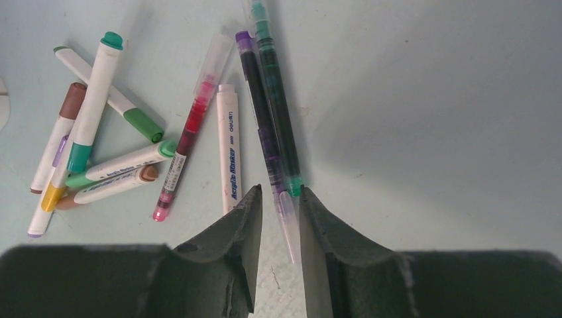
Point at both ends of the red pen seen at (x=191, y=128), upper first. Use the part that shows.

(x=224, y=35) and (x=158, y=221)

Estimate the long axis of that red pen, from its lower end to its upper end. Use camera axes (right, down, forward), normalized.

(0.41, -0.87, -0.27)

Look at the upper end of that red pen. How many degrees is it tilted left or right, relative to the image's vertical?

20° right

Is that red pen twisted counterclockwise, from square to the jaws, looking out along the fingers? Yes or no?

no

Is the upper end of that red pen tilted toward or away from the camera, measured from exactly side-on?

toward

